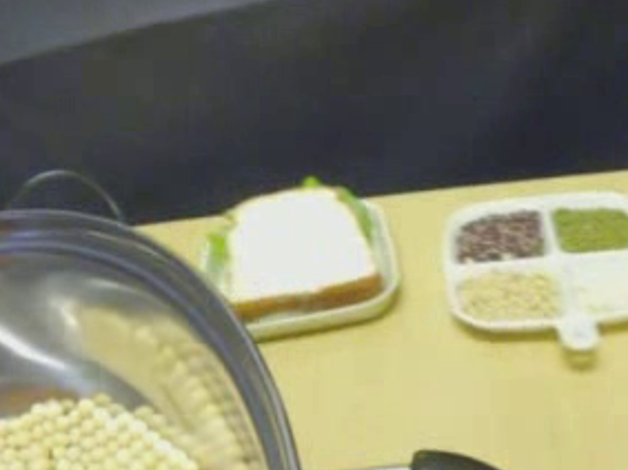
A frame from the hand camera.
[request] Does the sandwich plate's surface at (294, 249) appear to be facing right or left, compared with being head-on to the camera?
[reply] Left.
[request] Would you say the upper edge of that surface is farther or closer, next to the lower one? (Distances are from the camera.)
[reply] Farther.
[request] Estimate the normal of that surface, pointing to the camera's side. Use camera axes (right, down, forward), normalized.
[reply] (-0.19, -0.78, -0.60)
